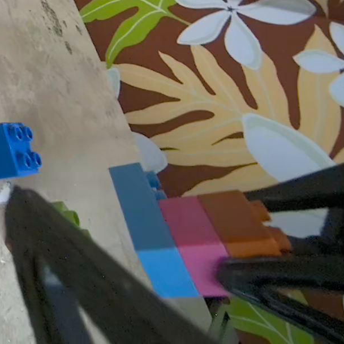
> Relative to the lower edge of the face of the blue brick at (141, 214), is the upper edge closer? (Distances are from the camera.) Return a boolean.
False
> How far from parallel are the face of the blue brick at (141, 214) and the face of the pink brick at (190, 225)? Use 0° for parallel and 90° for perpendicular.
1 degree.
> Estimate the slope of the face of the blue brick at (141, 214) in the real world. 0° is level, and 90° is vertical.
85 degrees.
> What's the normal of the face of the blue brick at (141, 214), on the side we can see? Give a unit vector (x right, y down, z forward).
x=-0.24, y=-0.72, z=-0.66
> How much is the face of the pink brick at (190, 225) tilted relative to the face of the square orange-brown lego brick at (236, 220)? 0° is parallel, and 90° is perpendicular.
1 degree.
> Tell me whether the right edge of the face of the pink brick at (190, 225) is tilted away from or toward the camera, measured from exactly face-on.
Toward the camera.
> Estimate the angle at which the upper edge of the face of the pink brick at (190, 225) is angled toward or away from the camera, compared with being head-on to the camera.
43 degrees away from the camera.
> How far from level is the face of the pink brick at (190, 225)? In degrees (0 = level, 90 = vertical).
84 degrees.
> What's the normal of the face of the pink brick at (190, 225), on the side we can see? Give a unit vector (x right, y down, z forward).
x=-0.23, y=-0.72, z=-0.65
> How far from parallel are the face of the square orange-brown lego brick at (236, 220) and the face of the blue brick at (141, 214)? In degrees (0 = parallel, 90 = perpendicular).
2 degrees.
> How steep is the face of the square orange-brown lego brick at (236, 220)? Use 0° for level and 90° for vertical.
83 degrees.
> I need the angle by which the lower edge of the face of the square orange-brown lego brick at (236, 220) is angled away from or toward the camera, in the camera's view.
44 degrees toward the camera.
